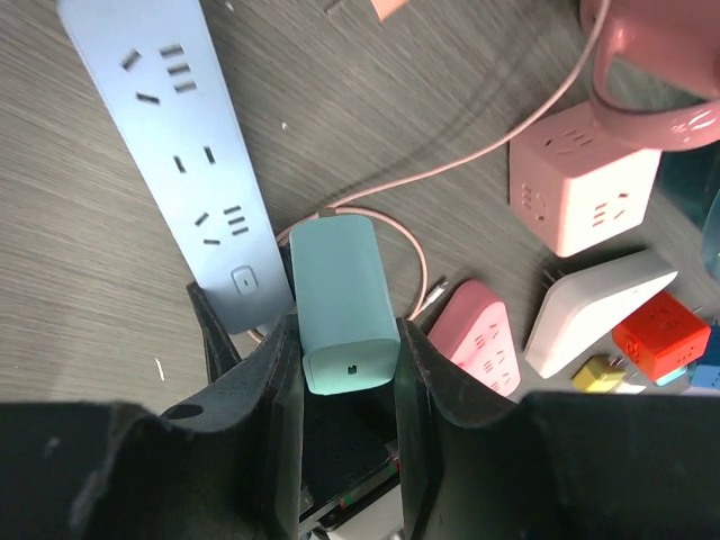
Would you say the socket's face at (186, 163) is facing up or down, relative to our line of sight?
down
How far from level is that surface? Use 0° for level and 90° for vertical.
5 degrees
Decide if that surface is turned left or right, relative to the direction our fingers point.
right
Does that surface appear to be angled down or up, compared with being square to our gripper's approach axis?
up
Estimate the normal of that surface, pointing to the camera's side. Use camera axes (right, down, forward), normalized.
x=0.40, y=0.60, z=-0.70
